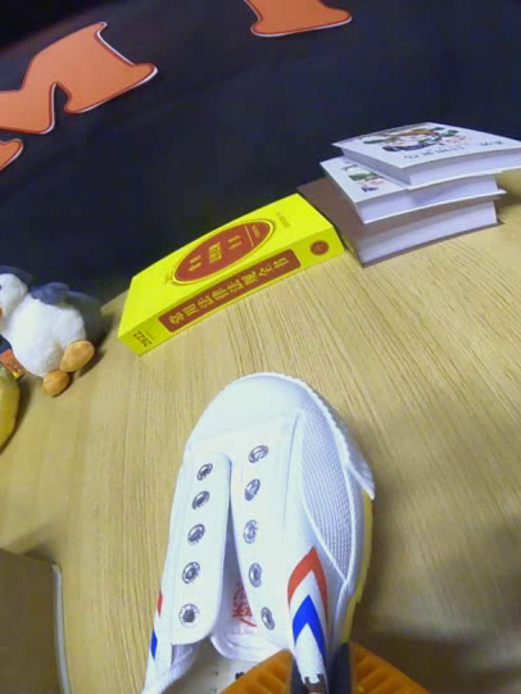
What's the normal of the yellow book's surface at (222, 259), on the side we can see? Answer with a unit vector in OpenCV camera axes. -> x=-0.47, y=-0.65, z=-0.59
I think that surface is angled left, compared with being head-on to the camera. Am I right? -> yes
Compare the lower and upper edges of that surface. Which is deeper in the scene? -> the upper edge
